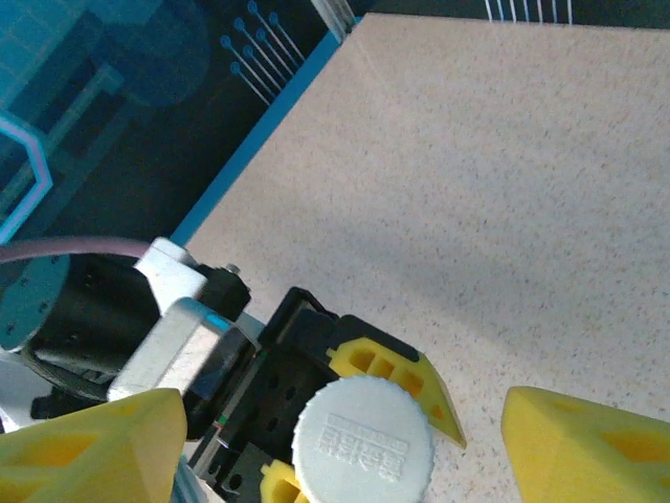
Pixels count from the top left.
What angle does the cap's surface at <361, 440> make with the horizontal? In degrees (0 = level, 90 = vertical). 28°
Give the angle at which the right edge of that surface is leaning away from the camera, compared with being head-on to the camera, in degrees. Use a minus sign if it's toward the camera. 0
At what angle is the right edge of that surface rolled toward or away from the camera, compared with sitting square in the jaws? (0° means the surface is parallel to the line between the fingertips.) 2° toward
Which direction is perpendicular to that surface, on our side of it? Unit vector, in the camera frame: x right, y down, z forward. (-0.06, -0.43, -0.90)
